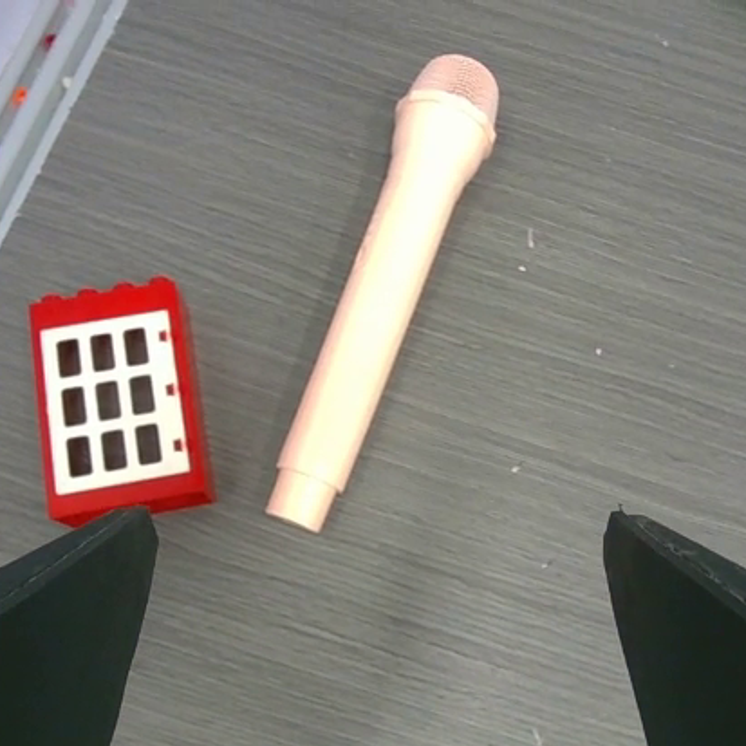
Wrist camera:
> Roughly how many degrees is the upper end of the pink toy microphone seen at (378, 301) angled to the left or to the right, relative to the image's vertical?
22 degrees to the right
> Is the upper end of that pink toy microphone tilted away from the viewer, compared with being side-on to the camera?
yes
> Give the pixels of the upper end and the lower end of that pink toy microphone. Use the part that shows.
(474, 60) and (290, 523)
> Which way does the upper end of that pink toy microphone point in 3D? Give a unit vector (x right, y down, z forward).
(0.35, -0.90, 0.24)
